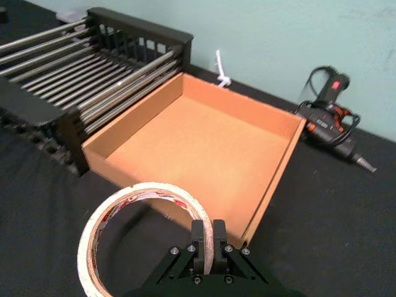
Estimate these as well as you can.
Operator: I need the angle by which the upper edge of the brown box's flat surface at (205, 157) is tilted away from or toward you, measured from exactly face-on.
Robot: 42 degrees away
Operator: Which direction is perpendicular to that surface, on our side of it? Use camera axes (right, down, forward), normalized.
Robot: (0.06, -0.70, -0.71)
